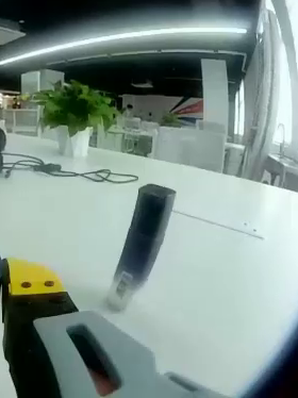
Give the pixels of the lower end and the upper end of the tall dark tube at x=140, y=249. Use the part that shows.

x=112, y=310 and x=159, y=185

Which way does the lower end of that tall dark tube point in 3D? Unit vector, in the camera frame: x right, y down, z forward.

x=-0.21, y=0.93, z=0.31

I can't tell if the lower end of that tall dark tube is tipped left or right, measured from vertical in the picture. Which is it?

Left

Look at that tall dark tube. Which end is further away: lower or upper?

Lower

